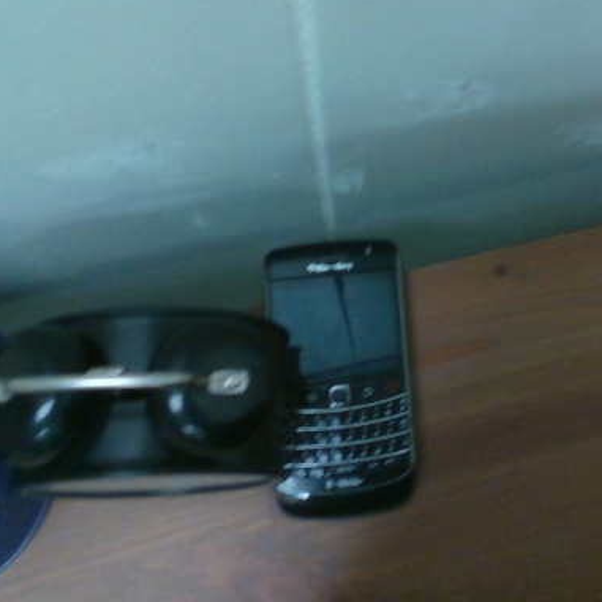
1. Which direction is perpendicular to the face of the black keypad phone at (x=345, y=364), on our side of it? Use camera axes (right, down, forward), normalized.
[-0.02, -0.11, -0.99]
